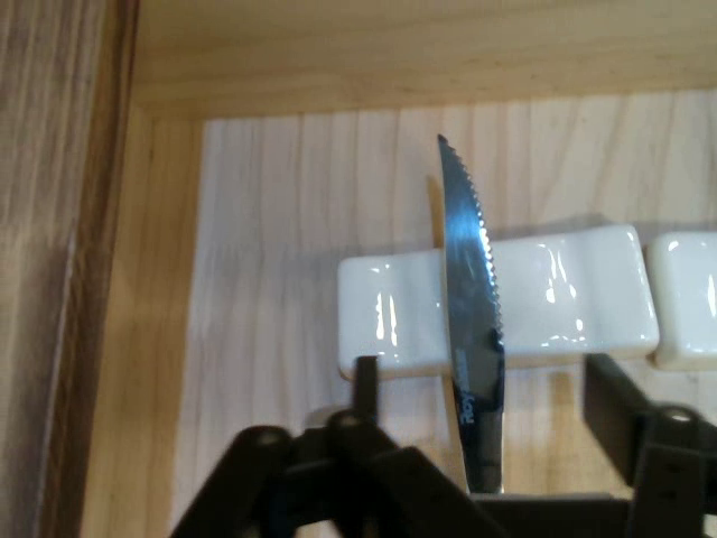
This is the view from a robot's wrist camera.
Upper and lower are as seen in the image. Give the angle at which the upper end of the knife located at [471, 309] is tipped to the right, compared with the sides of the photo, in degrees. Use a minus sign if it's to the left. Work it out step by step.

Ends: upper [454, 134]; lower [490, 492]
Result: -6

